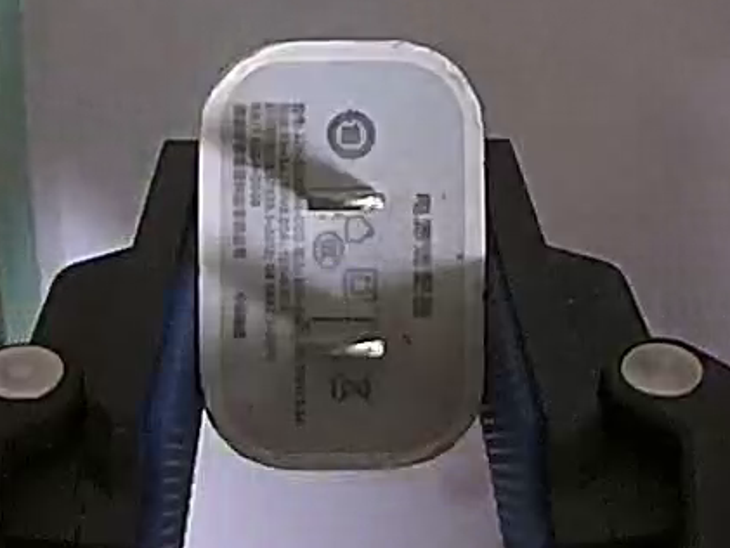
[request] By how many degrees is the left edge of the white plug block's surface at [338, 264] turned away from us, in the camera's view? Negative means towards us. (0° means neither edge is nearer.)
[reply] -2
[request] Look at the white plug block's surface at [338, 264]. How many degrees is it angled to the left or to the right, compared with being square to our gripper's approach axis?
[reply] 0°
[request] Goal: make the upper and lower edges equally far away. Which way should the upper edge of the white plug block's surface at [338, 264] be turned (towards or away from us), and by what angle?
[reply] turn it away from us by 7°
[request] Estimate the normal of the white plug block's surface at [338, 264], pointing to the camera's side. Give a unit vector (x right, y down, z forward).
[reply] x=0.05, y=0.13, z=-0.99
